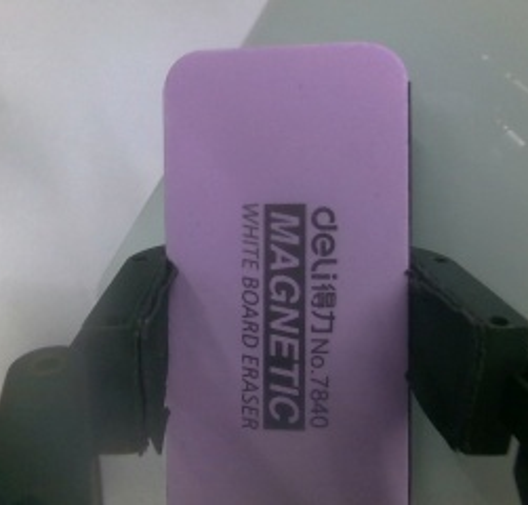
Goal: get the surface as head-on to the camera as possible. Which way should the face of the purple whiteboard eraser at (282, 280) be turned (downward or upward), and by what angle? turn it 5° upward
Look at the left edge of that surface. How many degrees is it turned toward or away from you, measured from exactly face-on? 2° away from me
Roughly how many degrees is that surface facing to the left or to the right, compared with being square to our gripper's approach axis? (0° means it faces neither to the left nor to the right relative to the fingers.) 8° to the left
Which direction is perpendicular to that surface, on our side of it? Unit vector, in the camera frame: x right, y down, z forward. x=-0.08, y=0.03, z=-1.00
